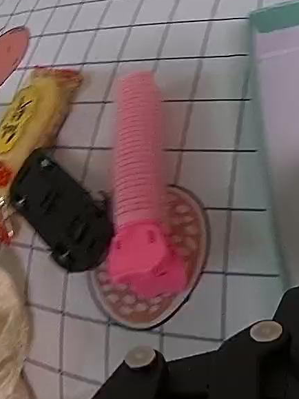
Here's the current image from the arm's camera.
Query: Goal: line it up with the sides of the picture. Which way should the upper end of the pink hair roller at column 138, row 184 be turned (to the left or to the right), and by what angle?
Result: turn it to the right by 2 deg
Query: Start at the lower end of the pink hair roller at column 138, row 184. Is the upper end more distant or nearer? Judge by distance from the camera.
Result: more distant
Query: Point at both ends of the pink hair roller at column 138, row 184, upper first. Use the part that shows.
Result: column 139, row 71 and column 149, row 297
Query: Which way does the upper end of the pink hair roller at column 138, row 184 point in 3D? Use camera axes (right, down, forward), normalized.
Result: x=-0.05, y=-0.89, z=0.45
